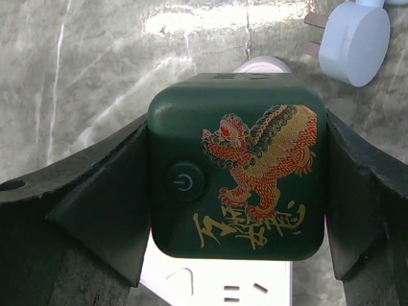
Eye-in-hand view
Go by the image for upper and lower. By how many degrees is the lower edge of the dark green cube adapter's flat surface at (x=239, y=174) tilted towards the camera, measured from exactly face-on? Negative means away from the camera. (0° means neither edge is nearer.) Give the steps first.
Normal (right, down, forward): x=-0.19, y=0.29, z=-0.94
Result: -20
